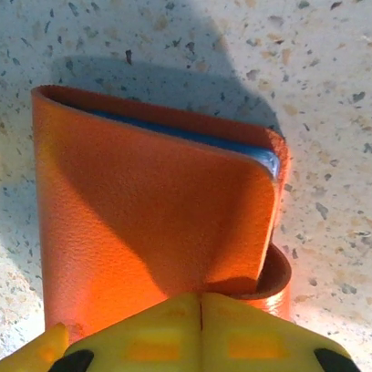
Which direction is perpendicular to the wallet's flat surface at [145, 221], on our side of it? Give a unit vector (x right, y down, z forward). [-0.32, 0.34, -0.89]
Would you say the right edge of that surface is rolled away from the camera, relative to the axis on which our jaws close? no
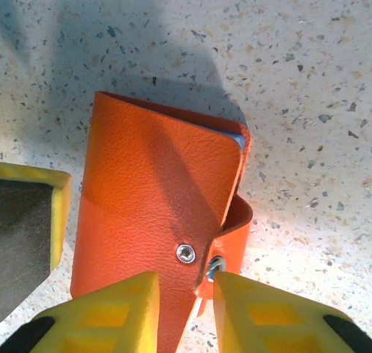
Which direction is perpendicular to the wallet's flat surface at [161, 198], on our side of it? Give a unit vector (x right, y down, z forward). [-0.33, 0.18, -0.92]
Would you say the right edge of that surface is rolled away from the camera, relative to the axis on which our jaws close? no
